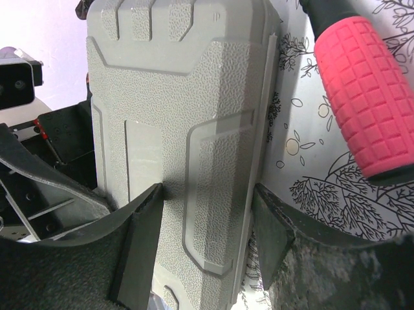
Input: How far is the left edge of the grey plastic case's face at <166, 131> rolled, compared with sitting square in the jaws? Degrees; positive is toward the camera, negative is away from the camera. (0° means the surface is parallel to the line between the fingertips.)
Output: -36
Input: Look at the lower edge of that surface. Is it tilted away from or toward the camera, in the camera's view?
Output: Away from the camera
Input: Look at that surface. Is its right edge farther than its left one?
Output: No
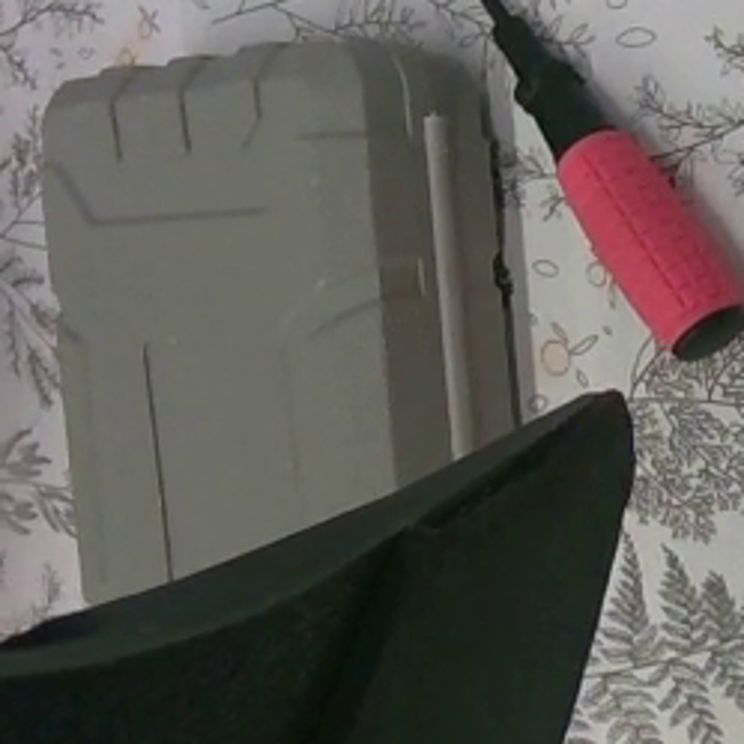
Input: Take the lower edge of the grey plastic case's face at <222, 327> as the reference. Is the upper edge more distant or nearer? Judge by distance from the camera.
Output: Nearer
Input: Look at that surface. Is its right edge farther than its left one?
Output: No
